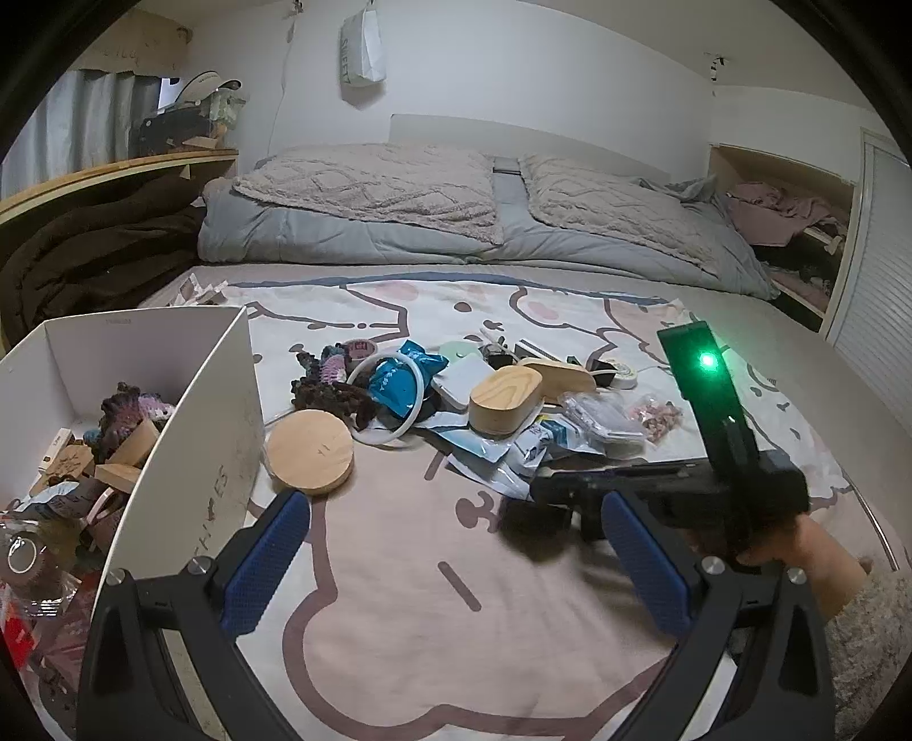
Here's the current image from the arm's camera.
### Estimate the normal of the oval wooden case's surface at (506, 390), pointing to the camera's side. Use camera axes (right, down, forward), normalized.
(0.05, -0.89, -0.45)

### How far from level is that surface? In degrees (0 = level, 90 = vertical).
6 deg.

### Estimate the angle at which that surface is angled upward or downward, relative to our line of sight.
Up by 61 deg.

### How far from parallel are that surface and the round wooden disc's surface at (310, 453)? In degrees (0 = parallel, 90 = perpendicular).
24 deg.

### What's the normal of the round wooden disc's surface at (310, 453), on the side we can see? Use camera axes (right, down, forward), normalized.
(0.23, -0.64, -0.73)

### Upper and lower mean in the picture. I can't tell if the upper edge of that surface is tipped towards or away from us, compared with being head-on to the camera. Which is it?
Away.

